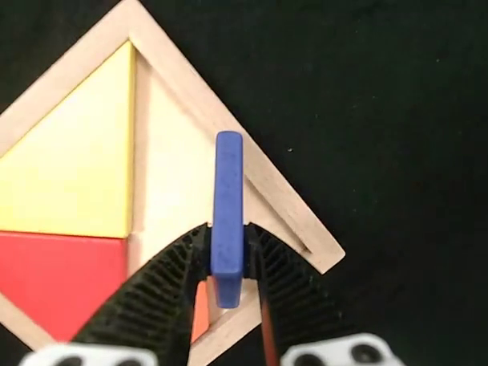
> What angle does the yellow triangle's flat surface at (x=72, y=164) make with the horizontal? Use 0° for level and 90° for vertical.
1 deg
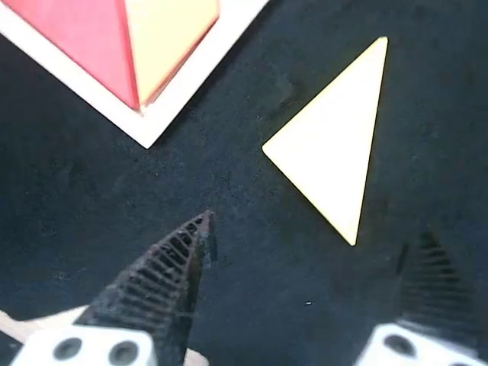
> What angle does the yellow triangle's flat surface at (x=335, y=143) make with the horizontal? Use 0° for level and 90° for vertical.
0 deg
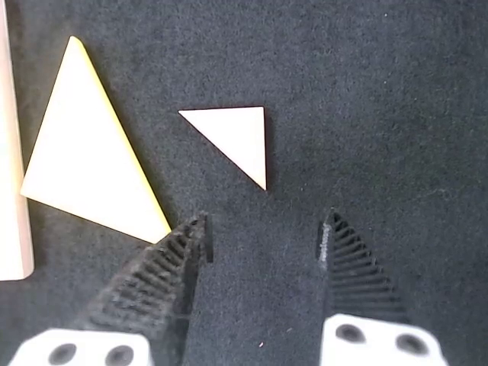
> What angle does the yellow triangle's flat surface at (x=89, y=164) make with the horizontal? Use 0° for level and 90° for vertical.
2 deg
